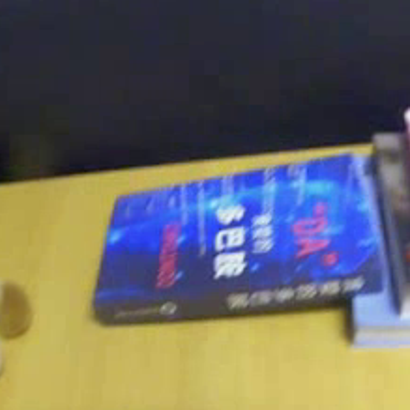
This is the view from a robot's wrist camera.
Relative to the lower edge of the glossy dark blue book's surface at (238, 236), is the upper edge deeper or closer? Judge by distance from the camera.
Deeper.
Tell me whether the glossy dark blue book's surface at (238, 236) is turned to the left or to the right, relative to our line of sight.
Left.
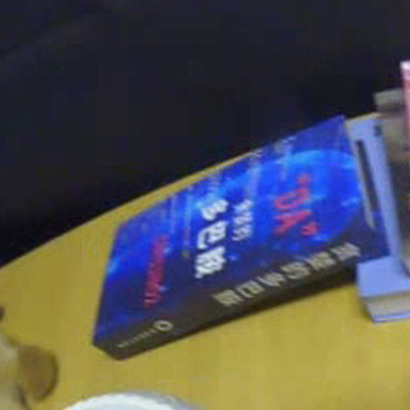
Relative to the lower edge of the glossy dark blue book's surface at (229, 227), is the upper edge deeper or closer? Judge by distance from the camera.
Deeper.
